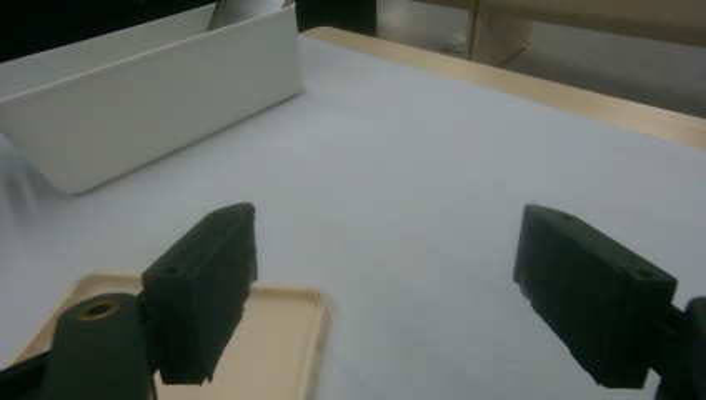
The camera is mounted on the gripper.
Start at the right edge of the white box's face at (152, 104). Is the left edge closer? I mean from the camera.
yep
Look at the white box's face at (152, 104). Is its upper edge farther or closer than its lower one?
closer
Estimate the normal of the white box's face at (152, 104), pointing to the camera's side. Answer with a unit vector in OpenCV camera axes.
x=0.64, y=0.47, z=-0.60
